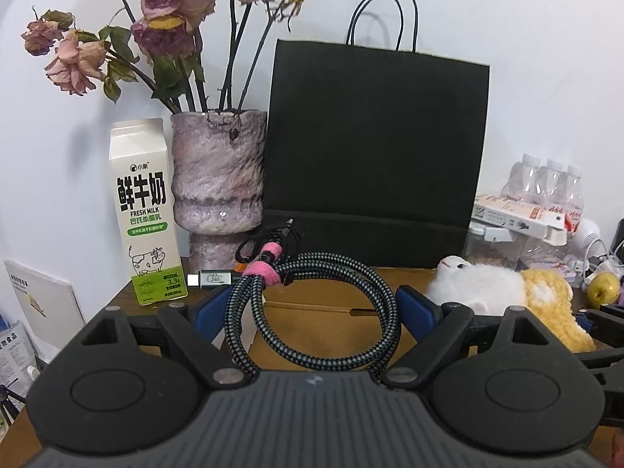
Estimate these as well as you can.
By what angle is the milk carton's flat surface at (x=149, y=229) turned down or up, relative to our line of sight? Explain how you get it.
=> Normal (right, down, forward): (0.53, 0.35, -0.77)
Result: down by 20°
